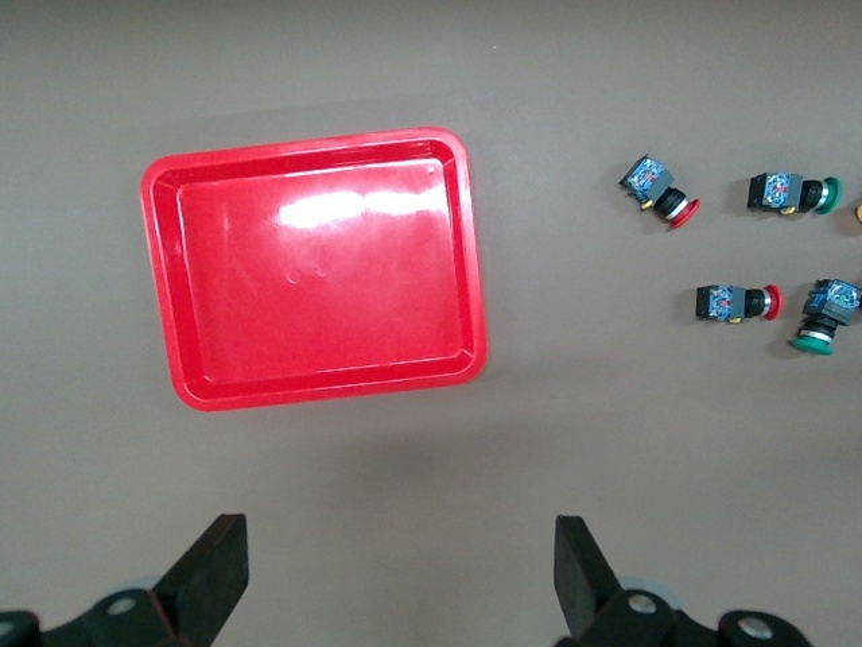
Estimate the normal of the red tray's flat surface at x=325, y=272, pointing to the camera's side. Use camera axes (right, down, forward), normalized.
x=0.02, y=0.10, z=-0.99

